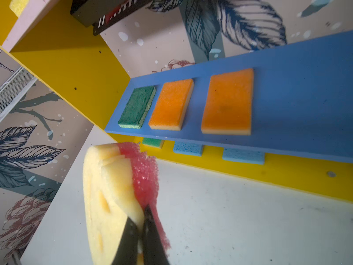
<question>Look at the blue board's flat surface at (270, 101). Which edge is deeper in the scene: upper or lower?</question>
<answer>Upper.</answer>
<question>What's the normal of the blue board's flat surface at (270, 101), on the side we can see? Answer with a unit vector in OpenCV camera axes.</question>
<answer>(-0.35, -0.51, -0.78)</answer>
